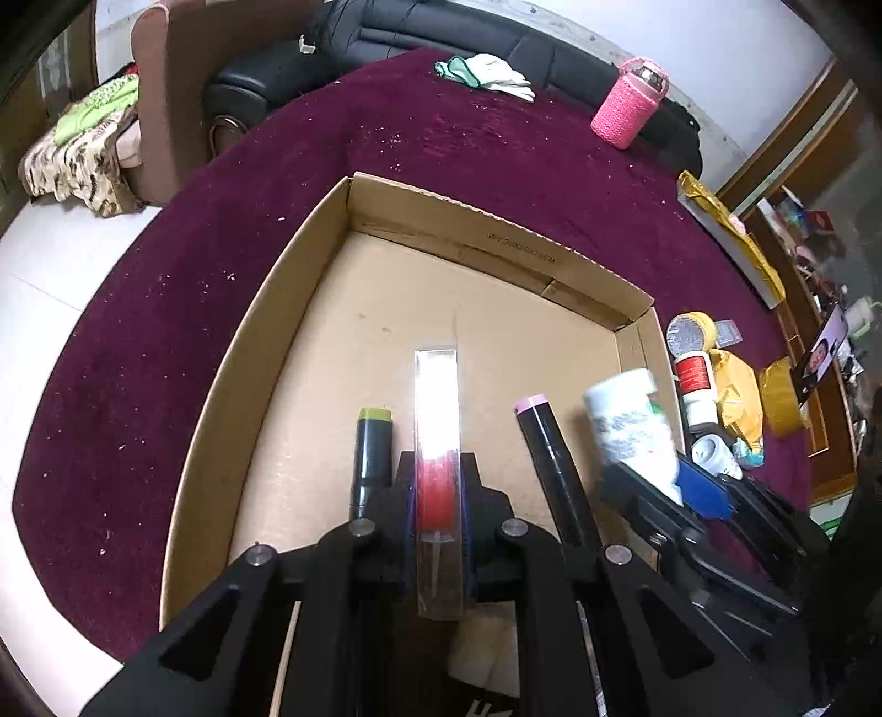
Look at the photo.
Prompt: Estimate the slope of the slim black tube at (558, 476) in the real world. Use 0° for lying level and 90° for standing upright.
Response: 1 degree

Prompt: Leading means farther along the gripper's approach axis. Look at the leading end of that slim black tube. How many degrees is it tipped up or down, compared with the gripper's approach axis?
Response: 55 degrees up

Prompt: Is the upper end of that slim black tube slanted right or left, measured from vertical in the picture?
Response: Left

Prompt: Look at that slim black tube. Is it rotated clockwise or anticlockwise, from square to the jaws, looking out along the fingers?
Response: Anticlockwise

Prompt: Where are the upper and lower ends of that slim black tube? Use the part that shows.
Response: (527, 397) and (585, 556)

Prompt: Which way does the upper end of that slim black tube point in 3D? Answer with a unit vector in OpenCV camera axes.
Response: x=-0.32, y=-0.88, z=0.35

